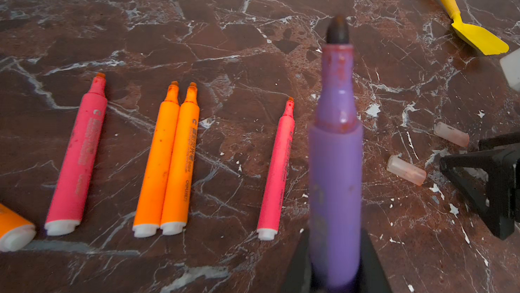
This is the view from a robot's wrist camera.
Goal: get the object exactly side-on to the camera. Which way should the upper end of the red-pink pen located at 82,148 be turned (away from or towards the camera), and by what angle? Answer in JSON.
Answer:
{"turn": "towards", "degrees": 26}
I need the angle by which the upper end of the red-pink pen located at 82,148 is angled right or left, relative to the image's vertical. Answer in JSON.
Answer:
{"direction": "right", "degrees": 14}
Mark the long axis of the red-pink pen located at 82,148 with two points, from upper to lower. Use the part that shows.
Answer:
100,73 and 61,235
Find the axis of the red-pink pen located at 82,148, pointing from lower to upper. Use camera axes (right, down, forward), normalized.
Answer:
[-0.13, -0.90, 0.41]
